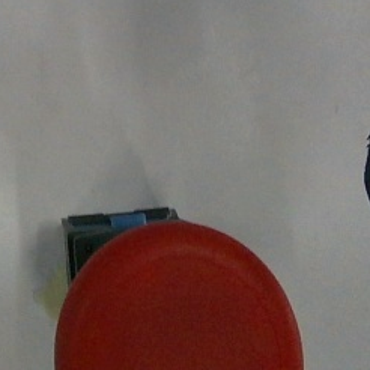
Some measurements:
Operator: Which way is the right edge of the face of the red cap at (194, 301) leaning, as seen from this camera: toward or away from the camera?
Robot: Away from the camera
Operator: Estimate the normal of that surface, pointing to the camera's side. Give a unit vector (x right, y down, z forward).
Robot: (0.43, -0.01, -0.90)
